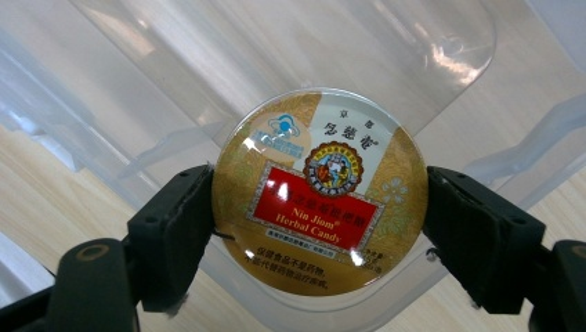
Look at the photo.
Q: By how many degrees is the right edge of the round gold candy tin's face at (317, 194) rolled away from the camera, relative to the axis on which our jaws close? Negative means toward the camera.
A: 0
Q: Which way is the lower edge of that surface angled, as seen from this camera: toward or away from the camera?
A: Away
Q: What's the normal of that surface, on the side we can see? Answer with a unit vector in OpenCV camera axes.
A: [0.01, 0.17, -0.99]
